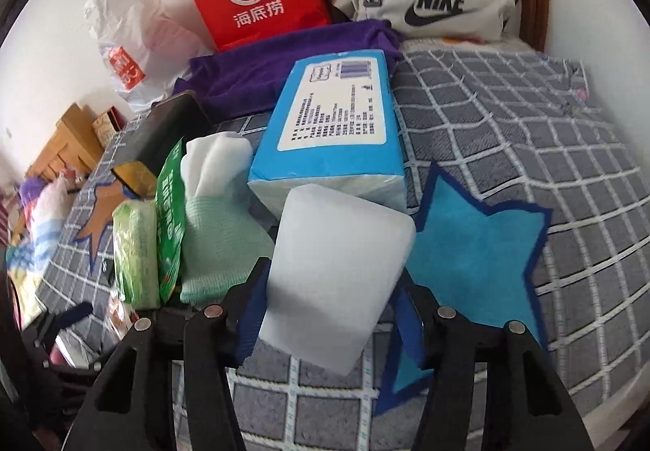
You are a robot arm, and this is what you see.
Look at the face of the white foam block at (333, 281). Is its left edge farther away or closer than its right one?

farther away

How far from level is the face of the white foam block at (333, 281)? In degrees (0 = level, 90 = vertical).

36 degrees

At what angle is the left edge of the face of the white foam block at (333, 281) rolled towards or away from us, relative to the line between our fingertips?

15 degrees away

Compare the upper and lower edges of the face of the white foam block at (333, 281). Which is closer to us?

upper

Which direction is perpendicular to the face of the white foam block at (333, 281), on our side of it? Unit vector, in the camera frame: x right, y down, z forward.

(-0.28, 0.10, -0.96)

